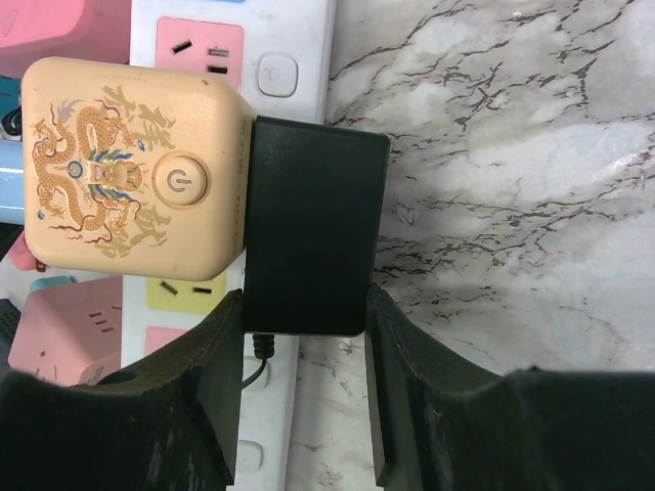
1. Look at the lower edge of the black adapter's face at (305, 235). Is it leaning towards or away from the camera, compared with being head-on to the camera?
Away.
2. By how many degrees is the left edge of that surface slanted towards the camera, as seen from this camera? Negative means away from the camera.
3
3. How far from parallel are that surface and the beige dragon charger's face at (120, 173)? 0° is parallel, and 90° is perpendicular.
8°.
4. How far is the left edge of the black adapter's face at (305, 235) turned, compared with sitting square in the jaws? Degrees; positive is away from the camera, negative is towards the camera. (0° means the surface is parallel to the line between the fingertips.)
-7
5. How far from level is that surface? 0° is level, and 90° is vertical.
36°.
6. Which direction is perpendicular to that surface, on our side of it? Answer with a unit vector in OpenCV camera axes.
x=0.11, y=0.24, z=-0.96
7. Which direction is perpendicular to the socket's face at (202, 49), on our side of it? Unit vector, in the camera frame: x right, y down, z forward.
x=0.00, y=0.19, z=-0.98
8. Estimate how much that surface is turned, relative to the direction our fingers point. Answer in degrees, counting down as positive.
-38
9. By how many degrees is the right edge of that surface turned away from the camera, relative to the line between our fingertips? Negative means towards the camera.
1
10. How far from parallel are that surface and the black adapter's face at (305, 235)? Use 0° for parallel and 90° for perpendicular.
7°.
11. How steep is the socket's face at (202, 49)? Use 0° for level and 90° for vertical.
29°.
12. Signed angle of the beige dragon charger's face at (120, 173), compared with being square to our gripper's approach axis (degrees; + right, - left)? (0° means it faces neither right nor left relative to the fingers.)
4
